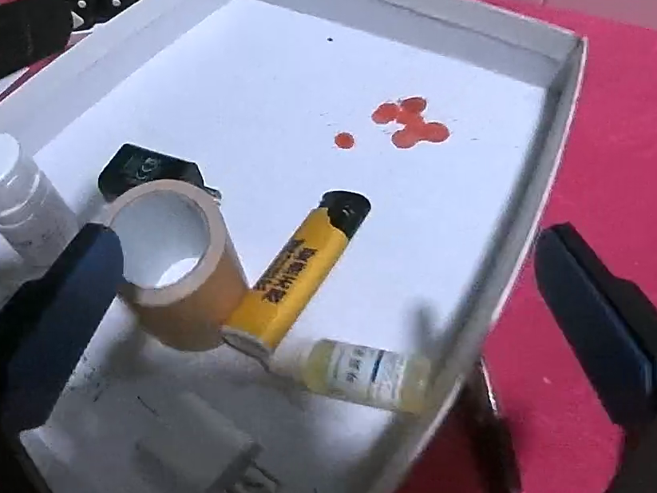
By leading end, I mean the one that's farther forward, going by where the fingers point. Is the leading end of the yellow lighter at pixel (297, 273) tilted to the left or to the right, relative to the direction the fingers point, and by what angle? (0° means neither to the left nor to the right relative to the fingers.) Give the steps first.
Ends: upper (355, 191); lower (237, 353)
Axis, lower to upper (right, down, forward): [0.47, -0.70, 0.54]
Fingers: [0.00, -0.56, 0.83]
Result: Right by 30 deg.
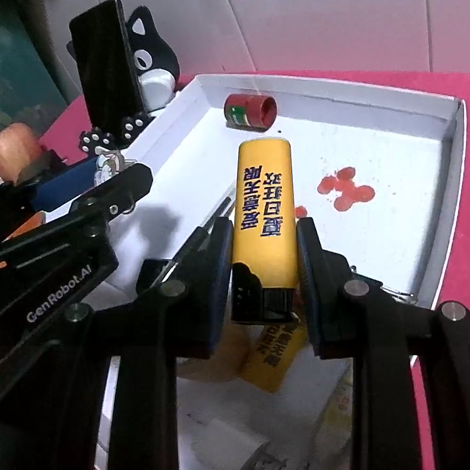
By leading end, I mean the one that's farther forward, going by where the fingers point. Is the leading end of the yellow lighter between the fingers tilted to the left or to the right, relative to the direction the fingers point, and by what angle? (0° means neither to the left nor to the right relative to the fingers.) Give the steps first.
Ends: upper (266, 137); lower (264, 323)
Axis, lower to upper (right, down, forward): [0.06, -0.90, 0.43]
Fingers: [0.08, -0.52, 0.85]
Result: Right by 1 deg.
